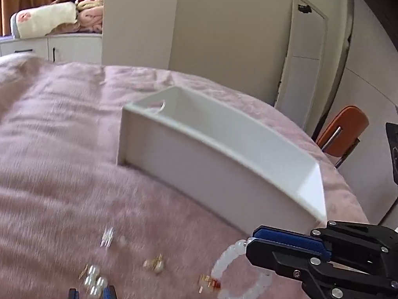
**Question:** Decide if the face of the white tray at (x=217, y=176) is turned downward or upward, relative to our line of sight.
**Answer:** downward

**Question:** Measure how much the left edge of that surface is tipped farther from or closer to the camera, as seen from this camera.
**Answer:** 23 degrees farther from the camera

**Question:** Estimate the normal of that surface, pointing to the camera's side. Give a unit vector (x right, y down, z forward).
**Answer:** (-0.37, 0.47, -0.80)

